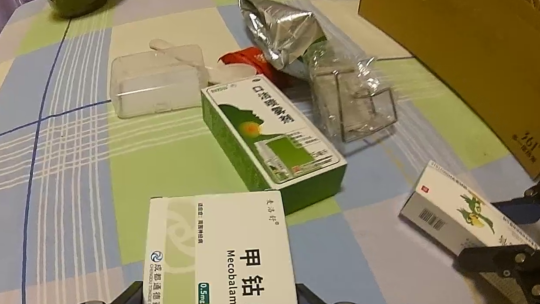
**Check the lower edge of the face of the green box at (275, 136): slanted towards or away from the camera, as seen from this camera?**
Towards

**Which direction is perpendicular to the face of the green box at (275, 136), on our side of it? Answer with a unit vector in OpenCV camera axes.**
[0.08, -0.69, -0.72]

